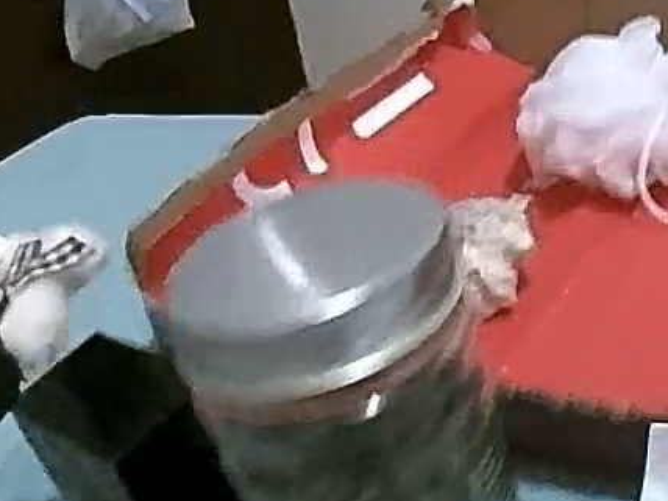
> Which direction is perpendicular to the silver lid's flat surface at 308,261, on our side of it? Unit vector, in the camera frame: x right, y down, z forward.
x=-0.27, y=-0.86, z=-0.42
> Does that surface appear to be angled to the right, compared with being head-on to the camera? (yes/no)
No
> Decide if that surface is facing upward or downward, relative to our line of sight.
Upward
